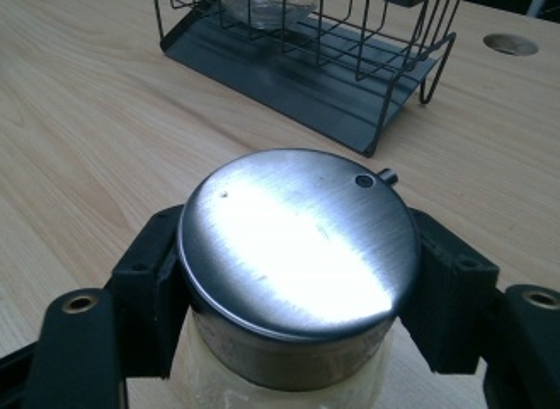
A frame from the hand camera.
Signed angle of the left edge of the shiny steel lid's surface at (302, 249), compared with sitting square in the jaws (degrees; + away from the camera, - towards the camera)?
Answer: -1
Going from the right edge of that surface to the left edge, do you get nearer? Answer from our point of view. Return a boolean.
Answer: True
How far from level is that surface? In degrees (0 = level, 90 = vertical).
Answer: 2°
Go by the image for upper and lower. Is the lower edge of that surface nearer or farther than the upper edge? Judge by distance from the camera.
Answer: Nearer
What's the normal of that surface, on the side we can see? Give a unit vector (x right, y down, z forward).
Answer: (0.07, -0.65, -0.76)
